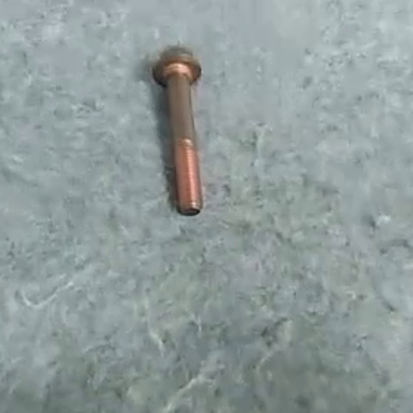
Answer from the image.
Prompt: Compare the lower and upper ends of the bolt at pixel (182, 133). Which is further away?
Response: upper

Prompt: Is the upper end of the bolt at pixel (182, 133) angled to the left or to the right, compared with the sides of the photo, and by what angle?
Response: 6 degrees left

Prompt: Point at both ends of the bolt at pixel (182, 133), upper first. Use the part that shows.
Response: (174, 46) and (190, 214)

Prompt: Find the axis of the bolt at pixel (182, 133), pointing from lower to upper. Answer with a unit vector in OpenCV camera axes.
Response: (-0.08, -0.86, 0.50)

